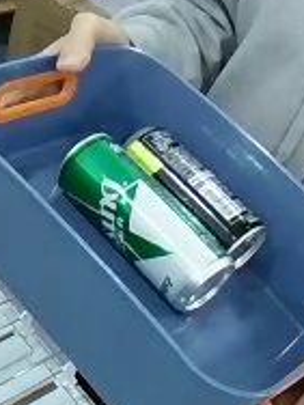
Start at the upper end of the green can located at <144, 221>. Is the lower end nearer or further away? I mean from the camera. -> Nearer.
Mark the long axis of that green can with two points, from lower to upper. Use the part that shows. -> <214, 295> and <71, 150>
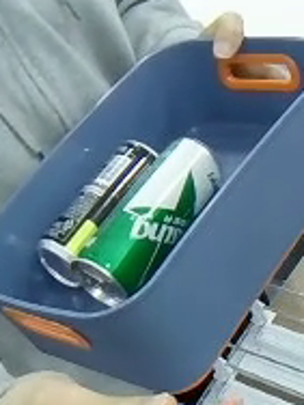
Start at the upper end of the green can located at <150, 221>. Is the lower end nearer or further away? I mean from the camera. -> Nearer.
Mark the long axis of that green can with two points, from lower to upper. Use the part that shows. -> <94, 296> and <208, 148>
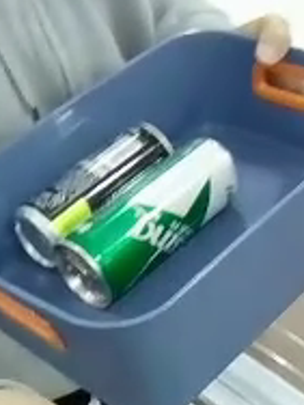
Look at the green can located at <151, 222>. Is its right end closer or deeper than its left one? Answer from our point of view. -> Deeper.
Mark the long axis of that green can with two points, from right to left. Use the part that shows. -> <231, 155> and <72, 289>
